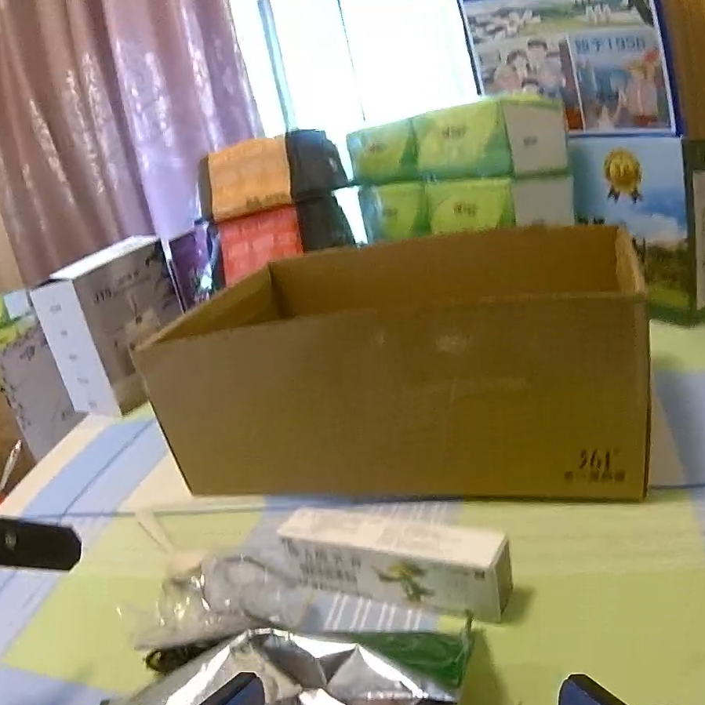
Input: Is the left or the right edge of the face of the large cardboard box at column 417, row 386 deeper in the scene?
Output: left
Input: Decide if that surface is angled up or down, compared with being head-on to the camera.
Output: down
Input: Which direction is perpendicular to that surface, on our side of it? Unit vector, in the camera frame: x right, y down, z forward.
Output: x=-0.33, y=0.40, z=-0.86
